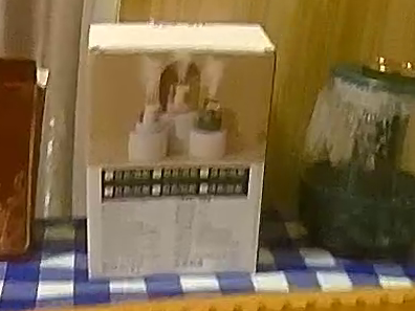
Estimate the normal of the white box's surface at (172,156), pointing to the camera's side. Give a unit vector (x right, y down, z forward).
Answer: x=0.13, y=0.27, z=-0.95
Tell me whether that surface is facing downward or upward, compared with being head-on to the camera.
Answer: down
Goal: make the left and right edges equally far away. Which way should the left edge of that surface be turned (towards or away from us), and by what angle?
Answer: turn it away from us by 5 degrees
